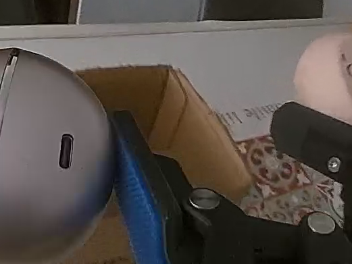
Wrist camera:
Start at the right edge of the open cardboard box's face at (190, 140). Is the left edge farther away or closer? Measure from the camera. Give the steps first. Normal (right, down, forward): (-0.83, 0.16, -0.53)
Result: Farther away.
